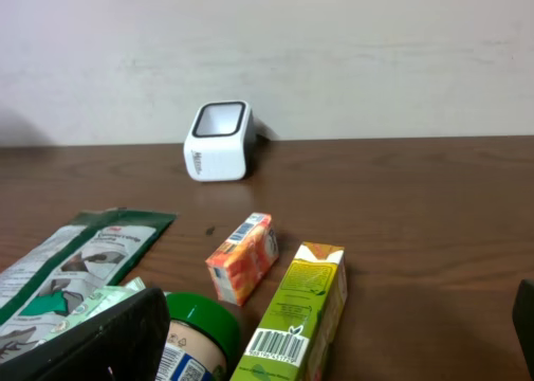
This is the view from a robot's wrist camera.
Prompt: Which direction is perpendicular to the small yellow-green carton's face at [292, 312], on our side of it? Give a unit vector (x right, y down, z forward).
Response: x=-0.16, y=-0.85, z=-0.50

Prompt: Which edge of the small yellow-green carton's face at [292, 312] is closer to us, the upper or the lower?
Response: the lower edge

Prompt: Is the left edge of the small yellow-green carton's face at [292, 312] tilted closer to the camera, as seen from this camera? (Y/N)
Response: N

